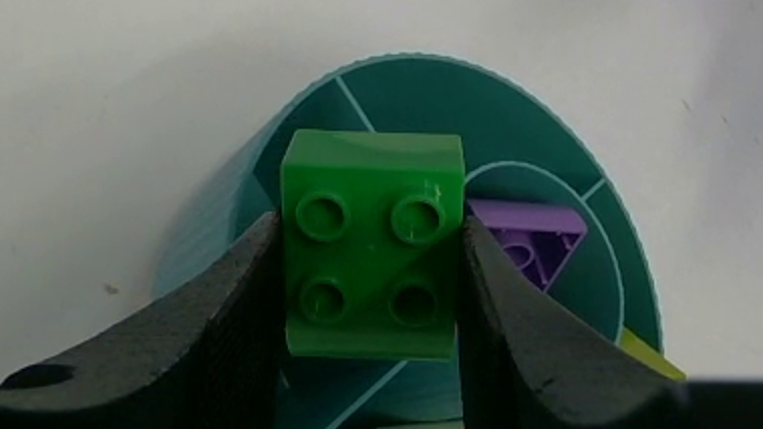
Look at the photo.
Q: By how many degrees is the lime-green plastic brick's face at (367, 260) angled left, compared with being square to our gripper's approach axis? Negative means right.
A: -2
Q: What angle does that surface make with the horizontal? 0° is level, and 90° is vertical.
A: 46 deg
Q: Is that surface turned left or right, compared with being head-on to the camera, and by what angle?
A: 1 deg left
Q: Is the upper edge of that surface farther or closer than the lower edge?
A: closer
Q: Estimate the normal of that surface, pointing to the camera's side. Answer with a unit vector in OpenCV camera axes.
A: [0.00, 0.28, -0.96]
